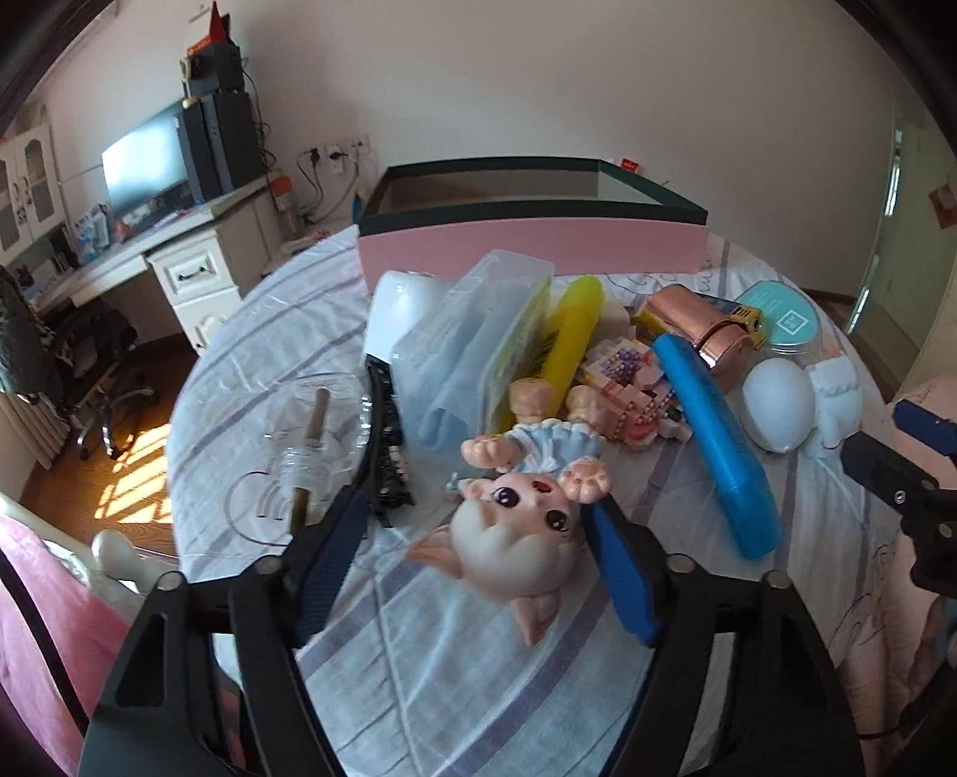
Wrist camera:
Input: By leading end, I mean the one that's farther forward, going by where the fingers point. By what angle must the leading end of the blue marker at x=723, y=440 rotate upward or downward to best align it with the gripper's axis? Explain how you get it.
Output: Ends: upper x=665, y=332; lower x=765, y=554
Axis, lower to upper (right, down, forward): [-0.18, -0.81, 0.56]
Fingers: [-0.03, -0.25, 0.97]
Result: Turn it down by 40 degrees
